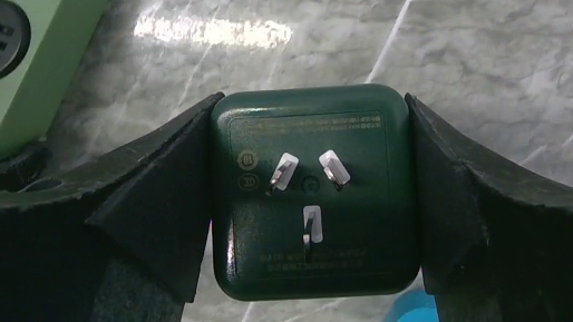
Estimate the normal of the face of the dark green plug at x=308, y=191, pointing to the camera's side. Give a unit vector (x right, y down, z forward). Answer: (-0.12, 0.06, -0.99)
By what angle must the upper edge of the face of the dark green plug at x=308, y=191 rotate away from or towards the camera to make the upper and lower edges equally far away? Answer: Turn it 7° away from the camera
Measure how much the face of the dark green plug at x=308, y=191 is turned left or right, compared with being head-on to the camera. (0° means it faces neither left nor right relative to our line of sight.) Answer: 4° left
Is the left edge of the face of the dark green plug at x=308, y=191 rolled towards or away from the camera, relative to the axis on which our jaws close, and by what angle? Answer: 1° away
